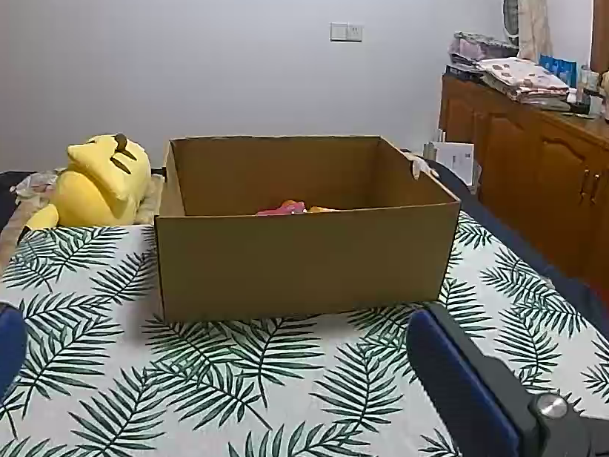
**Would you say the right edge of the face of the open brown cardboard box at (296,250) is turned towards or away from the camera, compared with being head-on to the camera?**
Away from the camera.

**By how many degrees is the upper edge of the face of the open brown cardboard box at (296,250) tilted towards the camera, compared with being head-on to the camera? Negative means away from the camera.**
34

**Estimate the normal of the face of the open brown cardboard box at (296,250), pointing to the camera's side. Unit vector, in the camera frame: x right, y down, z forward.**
x=0.23, y=0.51, z=-0.83

